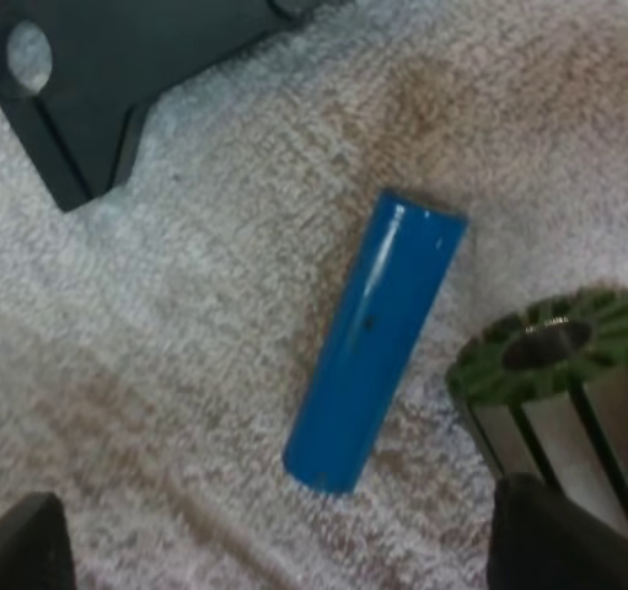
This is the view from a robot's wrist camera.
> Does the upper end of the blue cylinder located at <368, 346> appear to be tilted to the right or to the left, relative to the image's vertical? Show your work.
Ends: upper <424, 203>; lower <313, 488>
Result: To the right.
